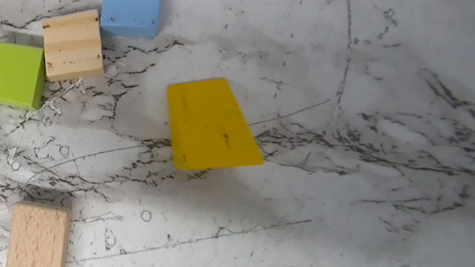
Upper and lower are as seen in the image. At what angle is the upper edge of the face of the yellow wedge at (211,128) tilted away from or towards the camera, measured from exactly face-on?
51 deg away

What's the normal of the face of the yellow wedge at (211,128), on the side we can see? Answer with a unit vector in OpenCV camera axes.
(0.10, -0.76, -0.64)

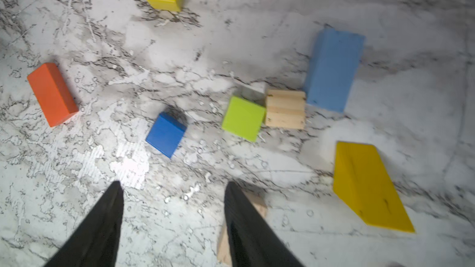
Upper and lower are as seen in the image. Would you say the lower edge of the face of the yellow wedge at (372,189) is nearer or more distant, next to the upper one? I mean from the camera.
nearer

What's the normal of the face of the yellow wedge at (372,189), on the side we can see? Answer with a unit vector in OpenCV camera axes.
(0.13, -0.50, -0.85)

